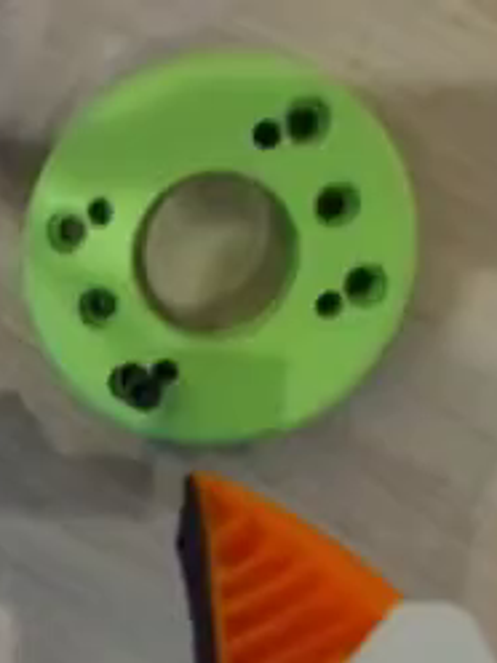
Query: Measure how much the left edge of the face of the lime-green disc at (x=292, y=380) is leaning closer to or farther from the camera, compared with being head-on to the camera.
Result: closer by 7°
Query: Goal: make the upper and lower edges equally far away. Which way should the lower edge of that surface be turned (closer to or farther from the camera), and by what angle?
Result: turn it closer to the camera by 7°
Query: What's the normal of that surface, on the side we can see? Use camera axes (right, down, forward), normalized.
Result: (0.07, 0.08, -0.99)
